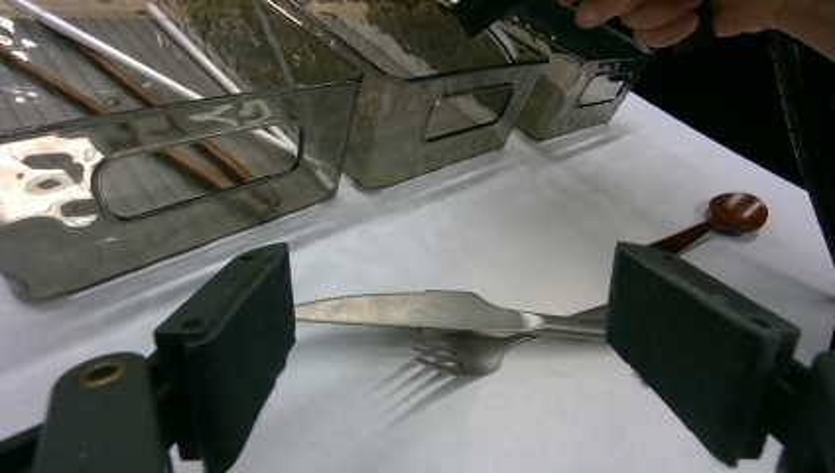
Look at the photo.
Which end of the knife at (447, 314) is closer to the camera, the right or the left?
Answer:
left
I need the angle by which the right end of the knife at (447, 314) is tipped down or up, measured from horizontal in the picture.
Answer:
down by 4°
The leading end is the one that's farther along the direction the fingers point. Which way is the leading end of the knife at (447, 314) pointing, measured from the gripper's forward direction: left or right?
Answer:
right
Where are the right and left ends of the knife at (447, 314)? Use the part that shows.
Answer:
(605, 326) and (296, 302)
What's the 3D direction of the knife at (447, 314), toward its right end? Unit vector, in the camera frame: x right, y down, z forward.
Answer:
x=0.93, y=0.13, z=0.33
